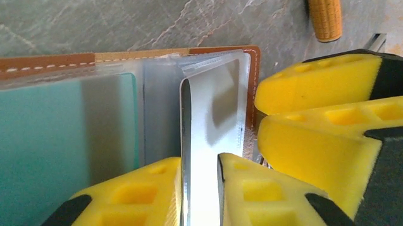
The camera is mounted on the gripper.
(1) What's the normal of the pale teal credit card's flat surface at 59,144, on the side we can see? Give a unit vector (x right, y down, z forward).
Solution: (0.74, 0.23, -0.63)
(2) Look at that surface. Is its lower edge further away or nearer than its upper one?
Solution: Further away.
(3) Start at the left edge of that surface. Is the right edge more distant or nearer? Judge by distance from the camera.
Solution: More distant.
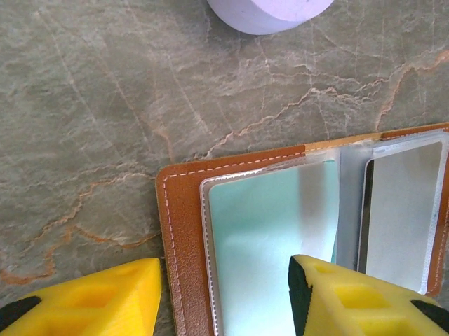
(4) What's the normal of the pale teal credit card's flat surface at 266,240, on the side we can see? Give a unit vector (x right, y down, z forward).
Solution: (0.39, 0.21, -0.89)
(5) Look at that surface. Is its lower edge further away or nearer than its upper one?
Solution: Further away.
